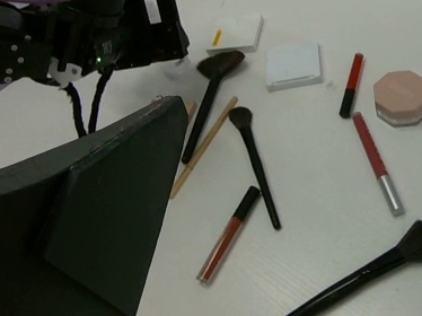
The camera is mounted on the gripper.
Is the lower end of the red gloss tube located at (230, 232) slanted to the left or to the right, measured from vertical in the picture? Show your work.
Ends: lower (201, 282); upper (256, 188)
Result: Left.
